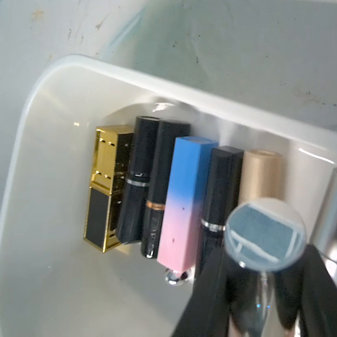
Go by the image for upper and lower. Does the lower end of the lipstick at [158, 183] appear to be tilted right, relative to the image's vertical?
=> No
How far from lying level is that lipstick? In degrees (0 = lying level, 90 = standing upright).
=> 1 degree
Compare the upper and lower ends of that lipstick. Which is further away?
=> Lower
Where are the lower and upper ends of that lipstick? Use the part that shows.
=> [146, 257] and [169, 119]
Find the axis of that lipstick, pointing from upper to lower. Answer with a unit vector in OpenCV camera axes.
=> x=-0.14, y=0.95, z=0.28
